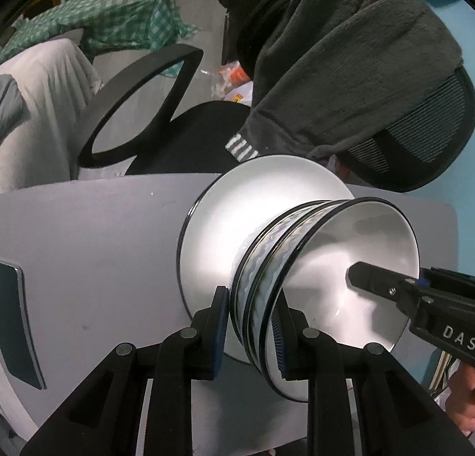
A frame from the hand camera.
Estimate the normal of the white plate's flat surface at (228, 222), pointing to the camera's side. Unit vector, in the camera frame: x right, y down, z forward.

(0.30, 0.06, -0.95)

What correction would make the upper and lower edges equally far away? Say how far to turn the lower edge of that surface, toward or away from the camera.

Turn it 2 deg toward the camera

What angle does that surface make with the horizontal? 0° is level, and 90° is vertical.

7 deg

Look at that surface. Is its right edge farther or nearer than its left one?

Farther

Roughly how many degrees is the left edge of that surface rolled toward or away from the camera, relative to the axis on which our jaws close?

20 deg toward the camera

